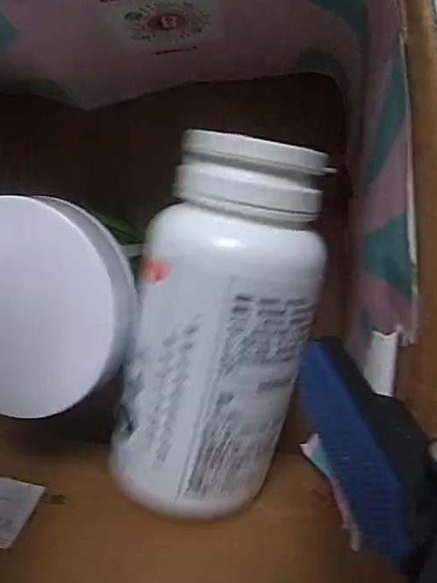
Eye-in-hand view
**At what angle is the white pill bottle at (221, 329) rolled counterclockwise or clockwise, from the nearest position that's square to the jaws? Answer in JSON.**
{"direction": "CW", "degrees": 8}

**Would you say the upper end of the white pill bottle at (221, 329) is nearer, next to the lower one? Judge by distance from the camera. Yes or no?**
yes

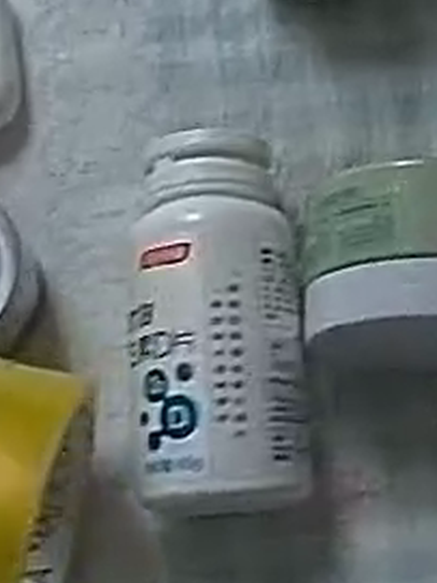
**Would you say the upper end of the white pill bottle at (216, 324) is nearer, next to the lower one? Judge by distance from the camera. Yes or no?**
no

